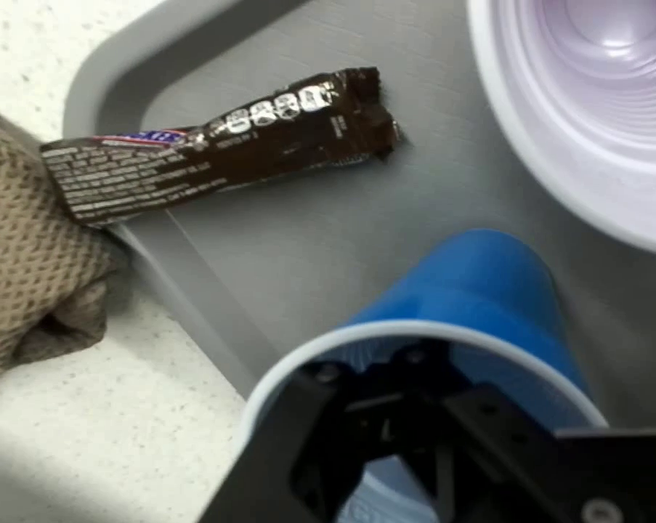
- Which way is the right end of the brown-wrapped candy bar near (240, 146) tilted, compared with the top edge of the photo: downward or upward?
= Up
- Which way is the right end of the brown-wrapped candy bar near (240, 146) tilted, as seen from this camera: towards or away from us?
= Towards
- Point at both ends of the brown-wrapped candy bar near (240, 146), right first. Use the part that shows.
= (389, 101) and (61, 200)
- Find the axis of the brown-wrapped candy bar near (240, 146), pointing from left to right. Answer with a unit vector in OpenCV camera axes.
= (0.93, -0.30, -0.21)
